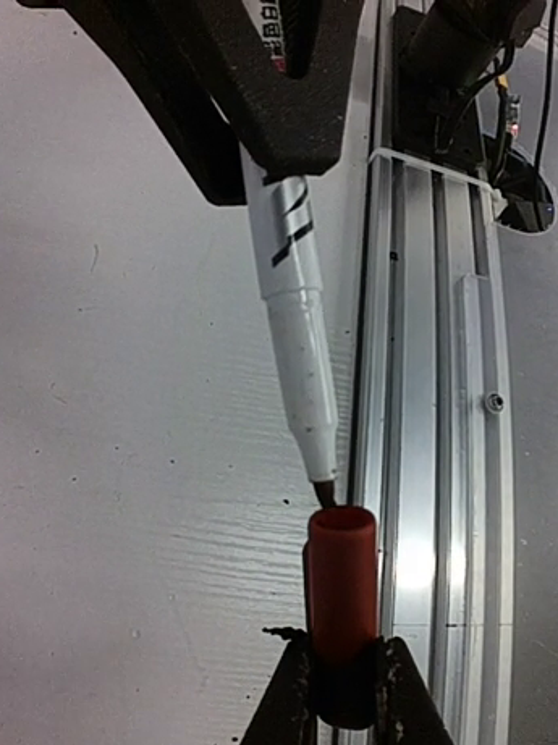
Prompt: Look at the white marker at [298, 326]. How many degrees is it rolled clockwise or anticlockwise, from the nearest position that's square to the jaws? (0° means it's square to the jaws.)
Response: 9 degrees anticlockwise.

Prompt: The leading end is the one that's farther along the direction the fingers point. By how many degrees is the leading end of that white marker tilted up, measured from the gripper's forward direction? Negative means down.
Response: 68

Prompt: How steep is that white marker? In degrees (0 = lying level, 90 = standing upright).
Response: 21 degrees.

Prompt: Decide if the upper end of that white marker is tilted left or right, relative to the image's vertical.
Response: Left.

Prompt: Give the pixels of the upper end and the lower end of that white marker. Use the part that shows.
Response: [272, 146] and [326, 505]

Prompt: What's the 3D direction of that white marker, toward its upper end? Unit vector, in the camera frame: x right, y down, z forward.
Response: [-0.16, -0.99, -0.04]

